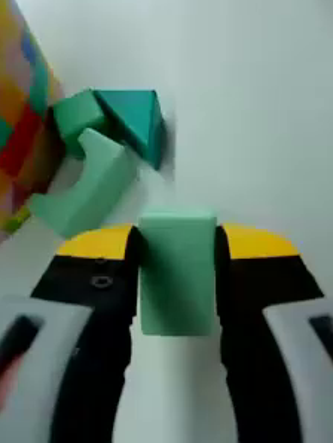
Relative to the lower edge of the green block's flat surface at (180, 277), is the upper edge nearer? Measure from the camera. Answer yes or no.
yes
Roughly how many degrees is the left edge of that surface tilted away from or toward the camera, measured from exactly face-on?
away from the camera by 4°
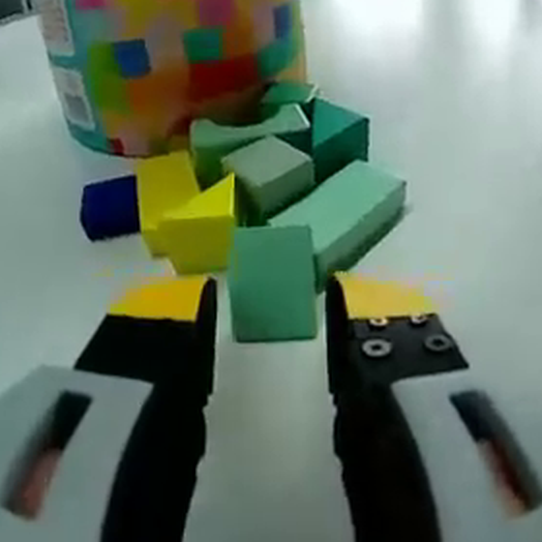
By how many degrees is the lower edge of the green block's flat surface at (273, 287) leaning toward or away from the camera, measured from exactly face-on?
away from the camera by 2°
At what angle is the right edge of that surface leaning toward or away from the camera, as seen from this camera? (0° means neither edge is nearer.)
0°
